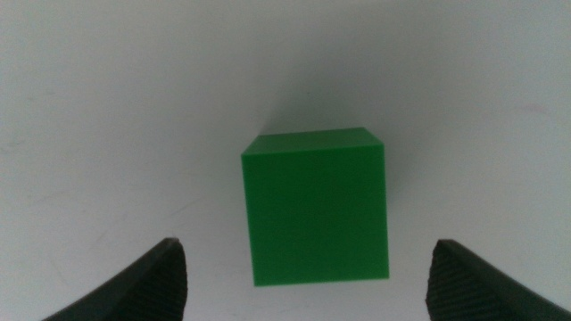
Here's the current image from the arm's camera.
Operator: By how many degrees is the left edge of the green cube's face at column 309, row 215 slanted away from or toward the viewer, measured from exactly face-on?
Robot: 1° away
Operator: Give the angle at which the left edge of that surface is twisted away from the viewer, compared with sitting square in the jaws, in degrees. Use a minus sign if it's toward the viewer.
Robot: 4
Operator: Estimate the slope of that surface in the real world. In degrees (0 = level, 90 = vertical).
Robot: 4°
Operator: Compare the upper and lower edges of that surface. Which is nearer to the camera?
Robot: upper
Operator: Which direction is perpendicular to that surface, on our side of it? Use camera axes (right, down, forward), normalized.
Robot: [-0.08, 0.16, -0.98]
